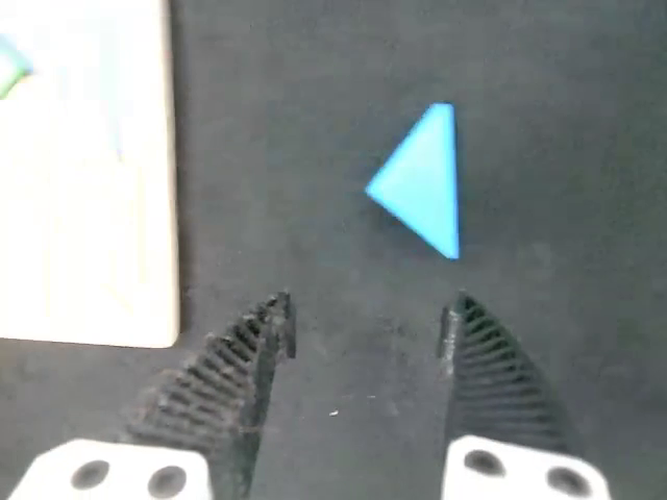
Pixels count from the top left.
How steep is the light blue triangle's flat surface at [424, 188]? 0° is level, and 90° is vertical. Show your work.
Normal (right, down, forward): x=0.01, y=0.25, z=-0.97
Up: x=0.01, y=0.28, z=-0.96
Result: 2 degrees

